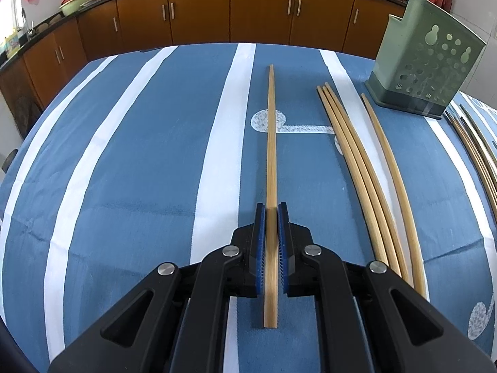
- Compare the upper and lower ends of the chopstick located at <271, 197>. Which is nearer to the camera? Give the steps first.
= Ends: upper <271, 64>; lower <271, 328>
Axis, lower to upper (right, down, forward): x=0.06, y=-0.85, z=0.52
Result: The lower end
